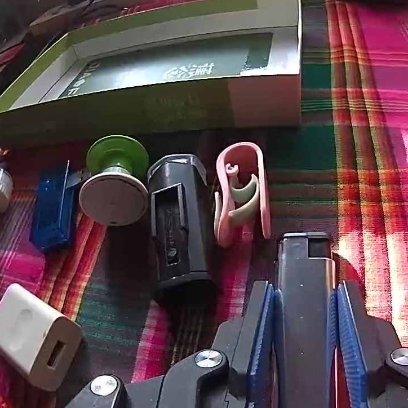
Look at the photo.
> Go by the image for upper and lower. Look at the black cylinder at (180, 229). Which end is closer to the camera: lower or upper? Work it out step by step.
Ends: lower (187, 305); upper (178, 154)
Axis, upper to lower (right, down, forward): x=0.08, y=0.79, z=-0.61
Result: the lower end
